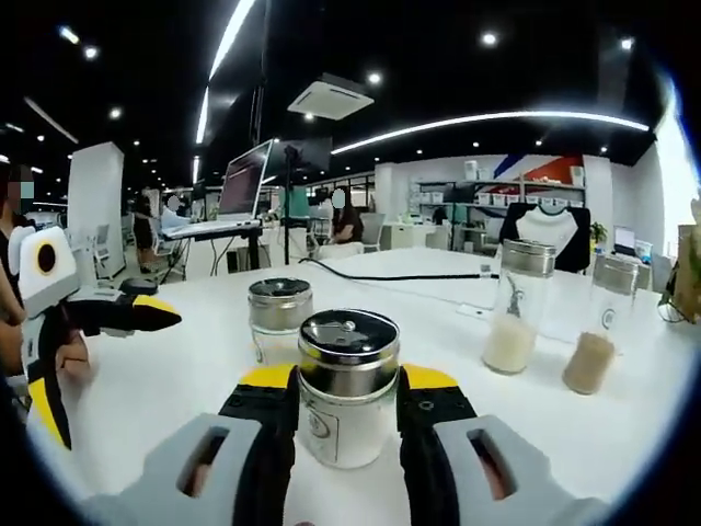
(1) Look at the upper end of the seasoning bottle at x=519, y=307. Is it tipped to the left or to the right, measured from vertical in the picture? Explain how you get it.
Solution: Ends: upper x=528, y=240; lower x=501, y=372
Result: right
